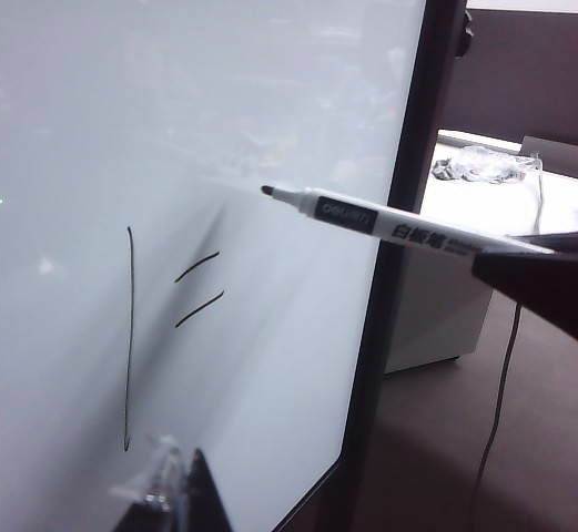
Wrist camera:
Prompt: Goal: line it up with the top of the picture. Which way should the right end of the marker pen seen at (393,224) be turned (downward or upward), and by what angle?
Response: Turn it up by 14 degrees.

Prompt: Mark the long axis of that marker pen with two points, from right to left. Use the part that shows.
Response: (549,262) and (261,191)

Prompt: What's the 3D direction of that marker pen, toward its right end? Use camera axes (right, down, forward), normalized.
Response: (0.94, 0.28, -0.21)

